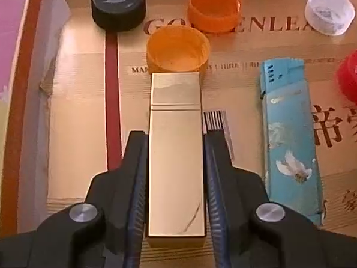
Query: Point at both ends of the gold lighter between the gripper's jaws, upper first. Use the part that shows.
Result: (177, 70) and (174, 237)
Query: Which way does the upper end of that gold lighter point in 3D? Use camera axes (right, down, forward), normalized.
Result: x=0.02, y=-0.93, z=0.37
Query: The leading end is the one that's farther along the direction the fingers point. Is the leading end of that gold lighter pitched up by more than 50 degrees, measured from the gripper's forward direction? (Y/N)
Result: N
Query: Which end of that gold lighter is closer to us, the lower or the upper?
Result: The lower end.
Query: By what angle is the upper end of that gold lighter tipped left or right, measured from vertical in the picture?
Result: Right by 1 degree.
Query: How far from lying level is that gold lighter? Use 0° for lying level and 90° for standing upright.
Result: 5 degrees.
